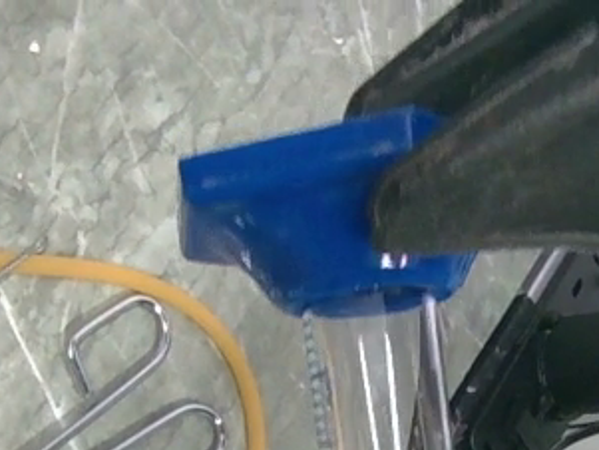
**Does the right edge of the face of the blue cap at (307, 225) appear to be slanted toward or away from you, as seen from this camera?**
Toward.

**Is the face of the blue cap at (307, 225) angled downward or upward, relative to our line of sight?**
Down.

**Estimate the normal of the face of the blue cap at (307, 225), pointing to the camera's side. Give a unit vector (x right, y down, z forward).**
(-0.21, 0.44, -0.88)

